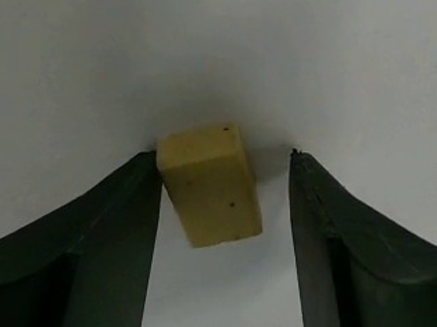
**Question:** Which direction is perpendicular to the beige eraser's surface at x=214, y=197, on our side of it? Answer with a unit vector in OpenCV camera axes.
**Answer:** (0.04, 0.65, -0.76)

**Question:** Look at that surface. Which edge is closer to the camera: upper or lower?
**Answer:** the upper edge

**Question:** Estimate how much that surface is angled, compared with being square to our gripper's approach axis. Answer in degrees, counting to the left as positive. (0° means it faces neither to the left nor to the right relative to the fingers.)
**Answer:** -4

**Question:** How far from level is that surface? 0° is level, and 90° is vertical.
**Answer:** 1°

